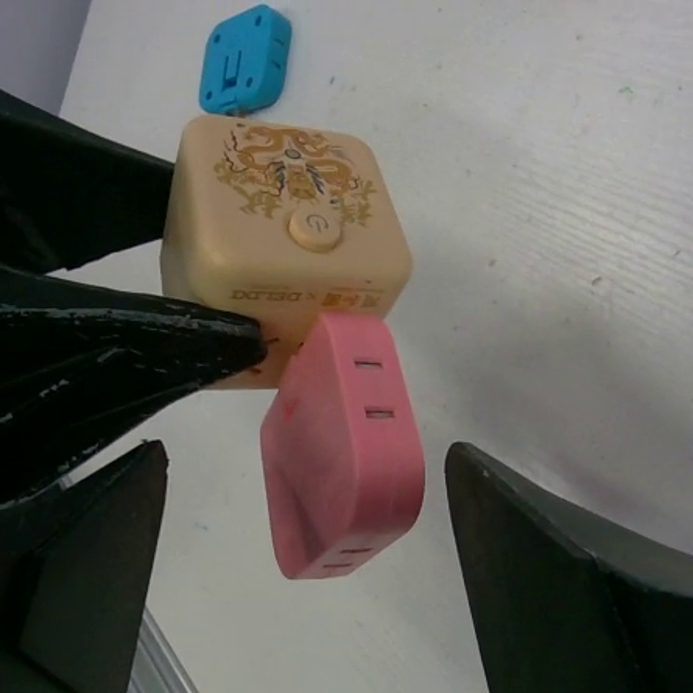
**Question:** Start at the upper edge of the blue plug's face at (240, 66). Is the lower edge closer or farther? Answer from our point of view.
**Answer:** Closer

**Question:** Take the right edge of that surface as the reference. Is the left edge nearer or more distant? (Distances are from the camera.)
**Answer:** More distant

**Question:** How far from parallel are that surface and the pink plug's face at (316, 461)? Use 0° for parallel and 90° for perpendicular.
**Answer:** 22 degrees

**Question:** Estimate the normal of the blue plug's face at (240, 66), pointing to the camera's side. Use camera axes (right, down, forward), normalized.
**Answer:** x=-0.65, y=-0.10, z=-0.75

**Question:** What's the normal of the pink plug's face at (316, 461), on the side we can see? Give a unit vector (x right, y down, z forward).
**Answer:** x=-0.89, y=-0.05, z=-0.45

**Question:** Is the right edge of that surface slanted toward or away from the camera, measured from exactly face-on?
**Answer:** Toward

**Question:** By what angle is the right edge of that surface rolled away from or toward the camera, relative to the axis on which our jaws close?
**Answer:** 66 degrees toward

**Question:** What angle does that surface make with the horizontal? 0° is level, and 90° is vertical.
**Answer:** 22 degrees

